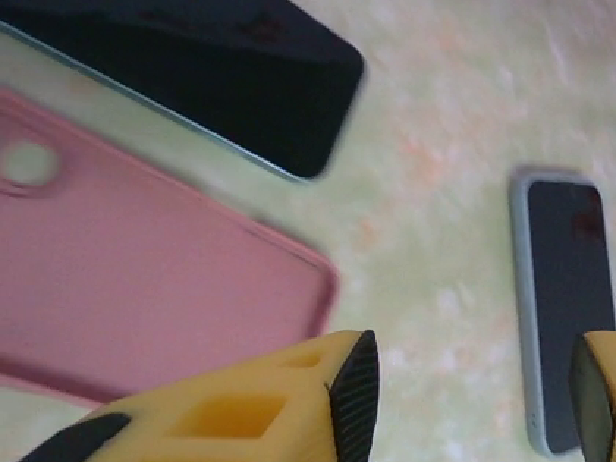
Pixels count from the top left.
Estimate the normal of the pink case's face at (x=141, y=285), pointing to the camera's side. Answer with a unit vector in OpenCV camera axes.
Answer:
x=0.44, y=-0.12, z=-0.89
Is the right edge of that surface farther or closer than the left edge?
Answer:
farther
